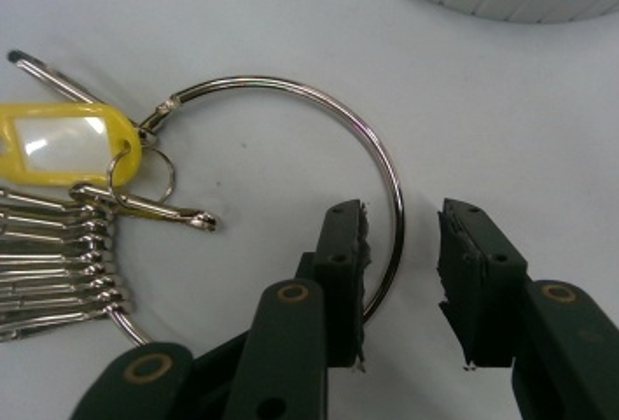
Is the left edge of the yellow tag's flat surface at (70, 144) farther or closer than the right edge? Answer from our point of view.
farther
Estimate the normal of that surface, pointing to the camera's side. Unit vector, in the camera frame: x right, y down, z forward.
[-0.26, 0.20, -0.94]
